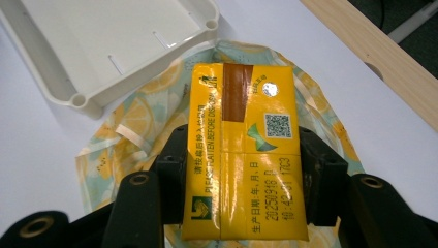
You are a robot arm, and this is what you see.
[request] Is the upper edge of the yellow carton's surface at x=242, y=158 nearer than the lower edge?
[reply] No
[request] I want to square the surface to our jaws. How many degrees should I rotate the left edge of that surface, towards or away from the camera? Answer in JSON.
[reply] {"turn": "away", "degrees": 1}
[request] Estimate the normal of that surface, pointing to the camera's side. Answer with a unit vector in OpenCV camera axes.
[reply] x=0.03, y=-0.31, z=-0.95
